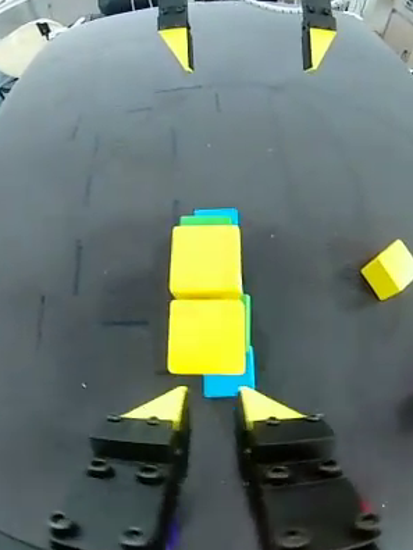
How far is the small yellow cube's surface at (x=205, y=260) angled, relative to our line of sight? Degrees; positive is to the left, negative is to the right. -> 4
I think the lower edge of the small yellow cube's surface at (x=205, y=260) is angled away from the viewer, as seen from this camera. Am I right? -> no
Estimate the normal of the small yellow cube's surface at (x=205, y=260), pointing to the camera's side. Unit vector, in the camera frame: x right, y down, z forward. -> [-0.06, -0.32, -0.94]
